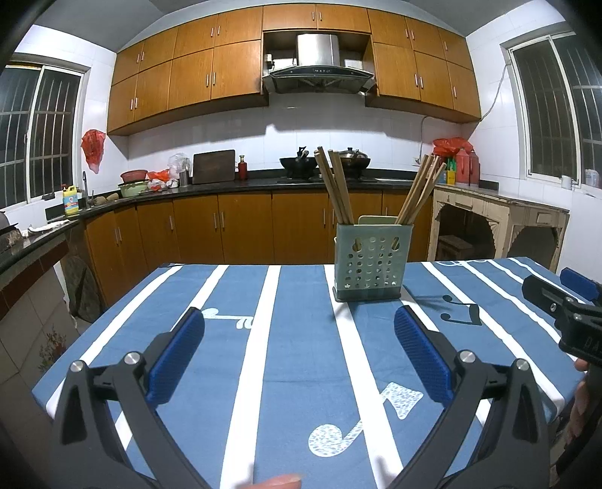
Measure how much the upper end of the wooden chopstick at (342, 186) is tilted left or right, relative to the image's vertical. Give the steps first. Ends: upper (332, 149); lower (350, 223)
Result: left by 14°
